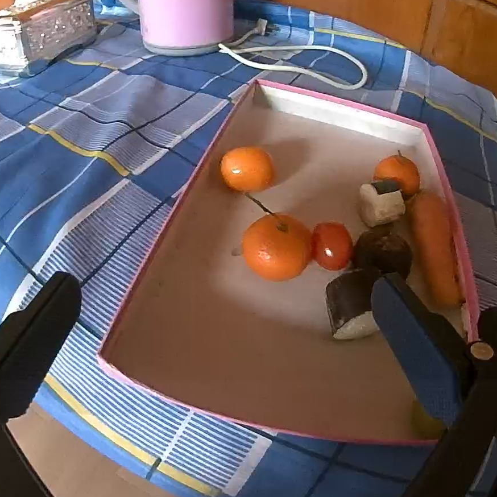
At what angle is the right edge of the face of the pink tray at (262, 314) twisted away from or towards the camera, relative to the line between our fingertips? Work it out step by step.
Normal (right, down, forward): (0.12, -0.61, -0.78)
Line between the fingertips: (1.00, 0.00, 0.08)
Result: away by 4°
